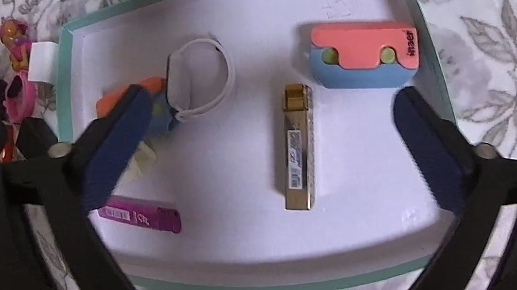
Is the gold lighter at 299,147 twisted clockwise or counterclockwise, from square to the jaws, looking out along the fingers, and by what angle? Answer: 0°.
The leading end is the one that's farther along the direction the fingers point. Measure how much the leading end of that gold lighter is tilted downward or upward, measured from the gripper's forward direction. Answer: 51° upward.
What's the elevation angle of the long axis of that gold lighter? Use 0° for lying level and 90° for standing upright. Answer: 1°.
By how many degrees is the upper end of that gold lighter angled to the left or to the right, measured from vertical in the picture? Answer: 0°.
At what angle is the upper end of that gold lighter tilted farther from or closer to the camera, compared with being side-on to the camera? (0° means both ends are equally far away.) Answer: 4° closer to the camera.
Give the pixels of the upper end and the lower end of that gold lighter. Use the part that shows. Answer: 299,83 and 299,210
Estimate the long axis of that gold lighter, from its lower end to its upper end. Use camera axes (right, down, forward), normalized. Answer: (0.01, -1.00, -0.06)
